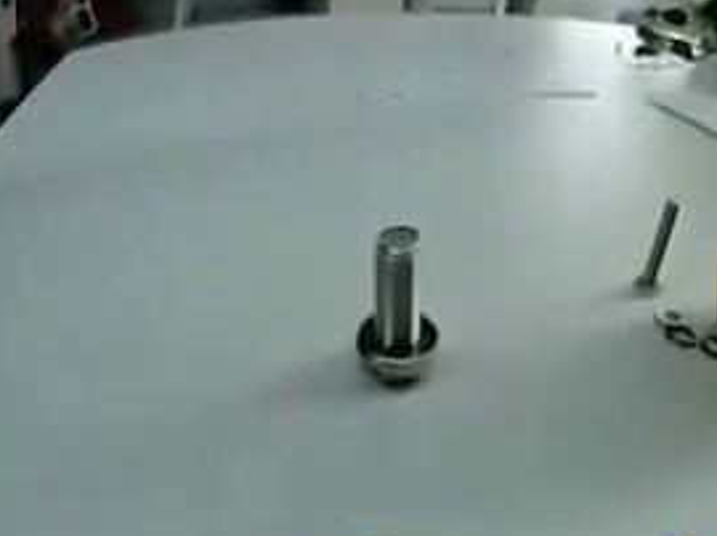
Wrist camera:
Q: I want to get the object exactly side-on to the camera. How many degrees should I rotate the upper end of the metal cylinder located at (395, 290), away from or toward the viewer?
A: turn it away from the viewer by 34 degrees
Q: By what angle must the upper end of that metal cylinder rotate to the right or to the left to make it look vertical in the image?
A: turn it to the right by 2 degrees
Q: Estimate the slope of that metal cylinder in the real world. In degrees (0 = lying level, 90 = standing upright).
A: 86 degrees
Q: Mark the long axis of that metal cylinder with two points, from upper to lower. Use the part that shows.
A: (393, 226) and (398, 354)
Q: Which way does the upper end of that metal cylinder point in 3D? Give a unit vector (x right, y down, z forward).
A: [-0.06, -0.85, -0.52]
